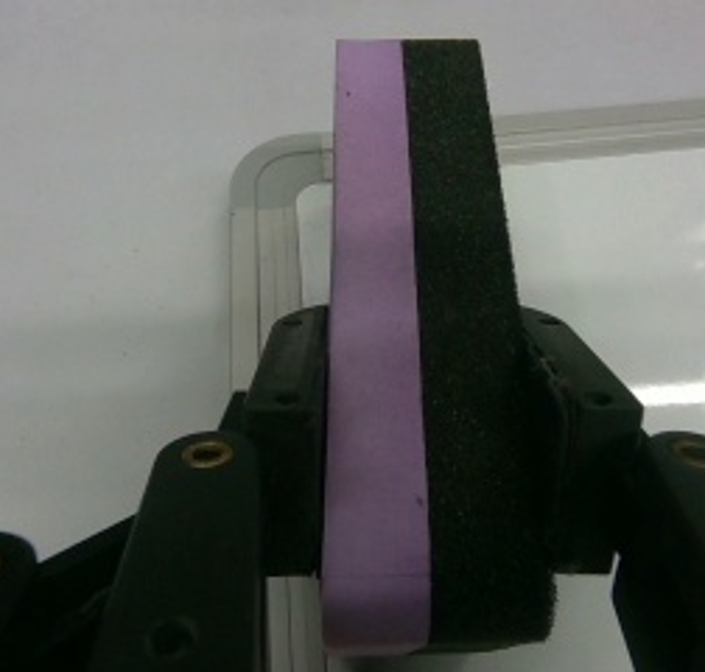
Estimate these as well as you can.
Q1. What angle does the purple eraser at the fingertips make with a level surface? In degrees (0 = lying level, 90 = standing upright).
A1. 5 deg

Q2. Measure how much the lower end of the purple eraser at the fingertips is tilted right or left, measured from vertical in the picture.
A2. 1 deg right

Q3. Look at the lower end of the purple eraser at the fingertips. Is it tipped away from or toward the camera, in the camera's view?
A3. toward the camera

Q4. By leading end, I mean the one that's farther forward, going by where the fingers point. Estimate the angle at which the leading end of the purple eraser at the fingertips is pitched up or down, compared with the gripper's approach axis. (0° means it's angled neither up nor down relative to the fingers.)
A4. 49 deg up

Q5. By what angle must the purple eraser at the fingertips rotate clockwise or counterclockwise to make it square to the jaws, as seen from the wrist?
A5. turn it 1 deg clockwise

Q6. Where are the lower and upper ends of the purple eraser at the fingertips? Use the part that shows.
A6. (381, 653) and (369, 42)

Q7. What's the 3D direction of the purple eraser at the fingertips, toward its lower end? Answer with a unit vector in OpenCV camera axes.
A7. (0.00, 0.92, -0.40)

